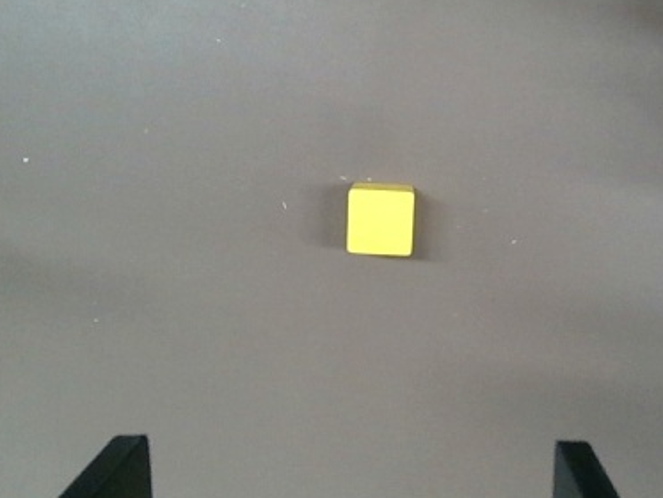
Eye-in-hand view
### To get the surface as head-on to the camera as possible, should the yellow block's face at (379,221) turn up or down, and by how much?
Turn it up by 6°

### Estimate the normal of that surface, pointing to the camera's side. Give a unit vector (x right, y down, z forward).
[-0.09, 0.15, -0.98]

